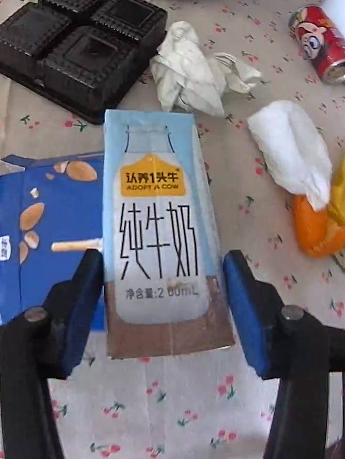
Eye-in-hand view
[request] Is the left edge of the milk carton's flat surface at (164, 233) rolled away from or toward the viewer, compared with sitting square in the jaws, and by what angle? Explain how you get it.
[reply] Normal (right, down, forward): [0.19, -0.41, -0.89]
Line between the fingertips: [1.00, 0.00, 0.05]
Result: 8° toward
